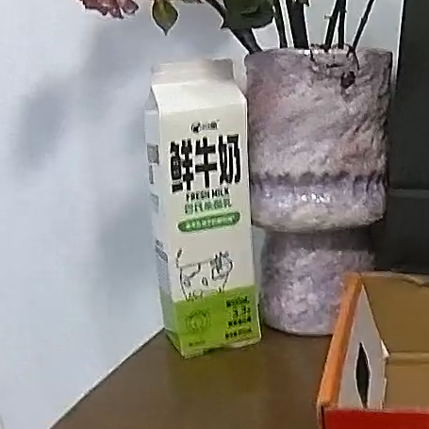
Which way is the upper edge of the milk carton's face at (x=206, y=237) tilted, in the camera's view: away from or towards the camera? towards
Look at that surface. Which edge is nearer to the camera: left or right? left
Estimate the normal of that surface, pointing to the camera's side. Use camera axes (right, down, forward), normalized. (0.24, 0.13, -0.96)
